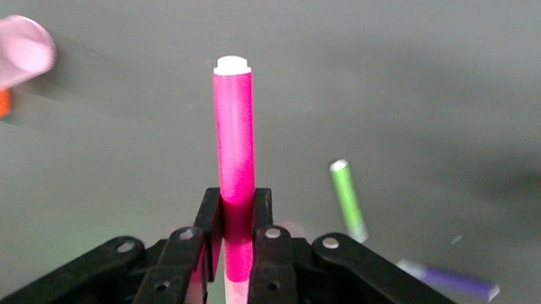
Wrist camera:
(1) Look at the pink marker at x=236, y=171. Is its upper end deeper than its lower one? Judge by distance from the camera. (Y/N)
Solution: N
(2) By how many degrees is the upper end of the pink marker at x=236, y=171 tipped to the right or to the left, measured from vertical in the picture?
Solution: to the left by 2°
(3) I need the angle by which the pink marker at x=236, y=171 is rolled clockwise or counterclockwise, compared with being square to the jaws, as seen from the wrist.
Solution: 0°
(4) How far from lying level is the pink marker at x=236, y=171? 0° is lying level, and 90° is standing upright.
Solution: 10°
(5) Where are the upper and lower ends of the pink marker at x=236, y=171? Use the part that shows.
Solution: x=233, y=56 and x=240, y=303
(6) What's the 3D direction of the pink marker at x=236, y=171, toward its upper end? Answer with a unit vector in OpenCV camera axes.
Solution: x=0.00, y=-0.93, z=-0.37
